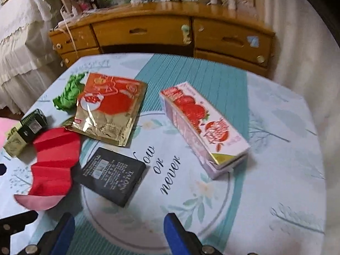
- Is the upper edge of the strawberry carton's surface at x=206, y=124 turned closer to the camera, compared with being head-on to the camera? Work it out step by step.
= Normal (right, down, forward): (-0.07, -0.61, -0.79)
Result: No
